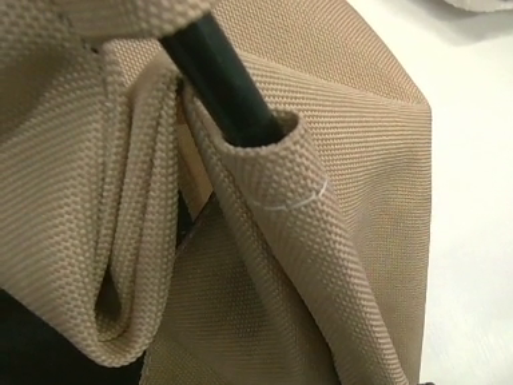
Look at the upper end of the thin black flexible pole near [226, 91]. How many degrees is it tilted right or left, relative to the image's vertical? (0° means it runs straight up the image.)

33 degrees left

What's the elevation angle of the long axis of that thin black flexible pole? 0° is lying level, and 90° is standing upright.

28 degrees

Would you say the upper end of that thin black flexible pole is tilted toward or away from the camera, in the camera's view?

toward

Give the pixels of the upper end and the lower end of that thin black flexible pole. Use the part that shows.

[184, 25] and [263, 150]

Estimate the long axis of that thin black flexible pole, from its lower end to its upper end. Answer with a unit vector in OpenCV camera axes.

[-0.50, -0.75, -0.44]

